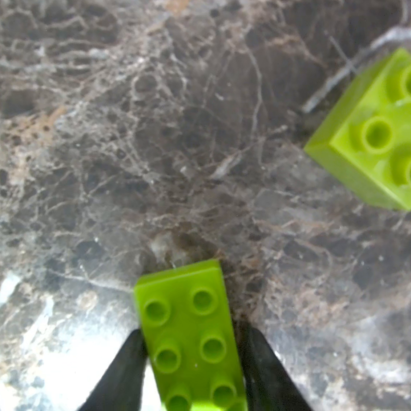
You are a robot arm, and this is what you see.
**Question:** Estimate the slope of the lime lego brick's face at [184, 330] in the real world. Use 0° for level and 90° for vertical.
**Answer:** 3°

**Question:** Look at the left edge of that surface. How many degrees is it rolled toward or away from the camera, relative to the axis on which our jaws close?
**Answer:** 0°

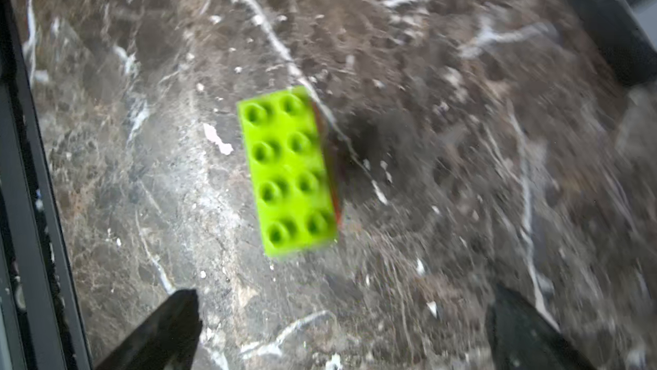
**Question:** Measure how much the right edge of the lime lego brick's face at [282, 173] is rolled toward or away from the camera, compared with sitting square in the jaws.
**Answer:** 2° away

